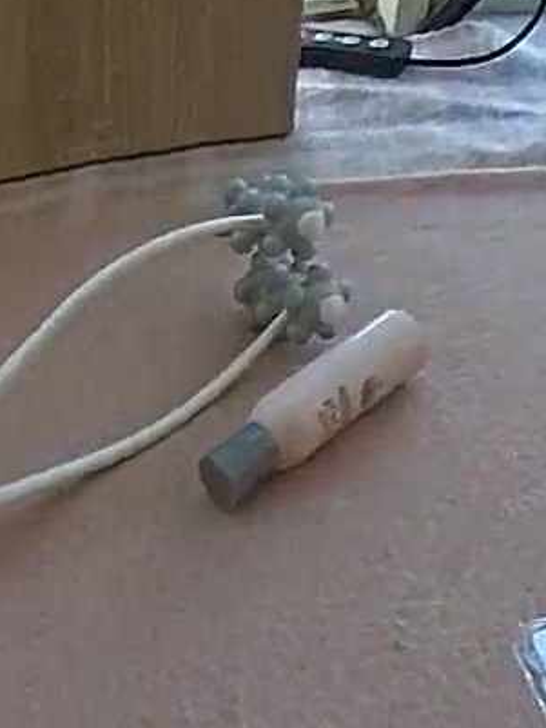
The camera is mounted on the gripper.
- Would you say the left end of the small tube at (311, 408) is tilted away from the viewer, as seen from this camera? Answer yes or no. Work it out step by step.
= Ends: left (207, 493); right (420, 327)
Axis, right to left (right, down, forward): (-0.74, 0.50, -0.45)
Result: no
